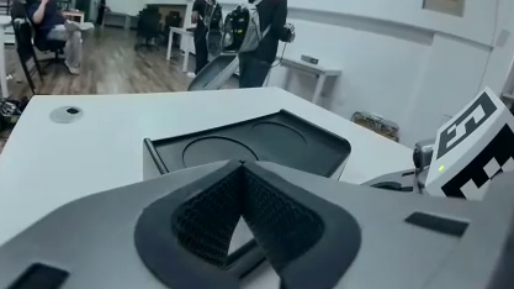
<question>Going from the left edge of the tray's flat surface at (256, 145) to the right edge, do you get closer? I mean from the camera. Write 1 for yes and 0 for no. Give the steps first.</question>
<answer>Normal (right, down, forward): (0.25, -0.80, -0.54)
Result: 0</answer>
